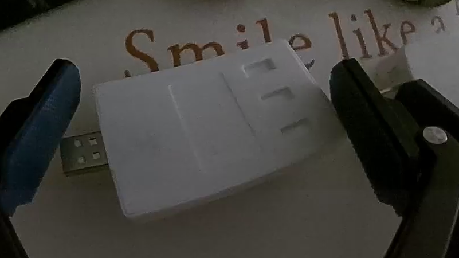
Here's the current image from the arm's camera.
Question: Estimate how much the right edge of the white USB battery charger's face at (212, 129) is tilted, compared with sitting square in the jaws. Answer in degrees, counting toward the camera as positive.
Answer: -2

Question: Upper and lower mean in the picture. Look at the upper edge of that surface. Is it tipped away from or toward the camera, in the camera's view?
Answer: away

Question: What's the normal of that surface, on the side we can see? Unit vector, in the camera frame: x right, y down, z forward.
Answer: (0.11, -0.42, -0.90)

